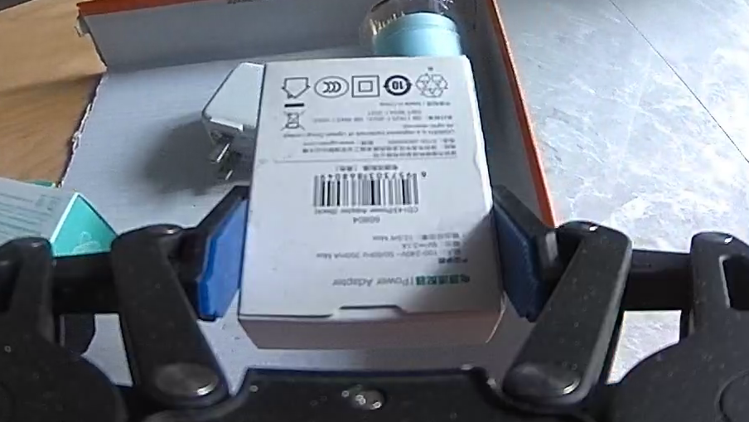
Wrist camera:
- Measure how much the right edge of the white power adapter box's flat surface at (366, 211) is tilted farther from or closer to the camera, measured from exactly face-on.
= 2 degrees closer
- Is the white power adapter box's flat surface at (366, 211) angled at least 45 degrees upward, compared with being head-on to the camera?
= no
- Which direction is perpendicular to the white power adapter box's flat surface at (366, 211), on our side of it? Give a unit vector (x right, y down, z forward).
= (-0.02, -0.50, -0.86)
